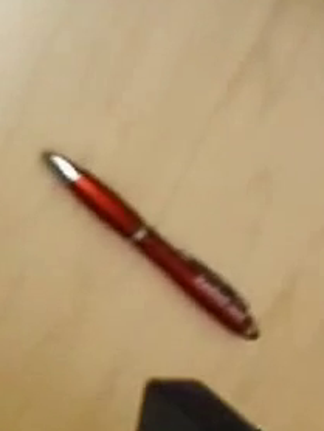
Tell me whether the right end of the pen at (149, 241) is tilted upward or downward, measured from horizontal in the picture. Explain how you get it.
Ends: right (260, 334); left (44, 153)
Result: Down.
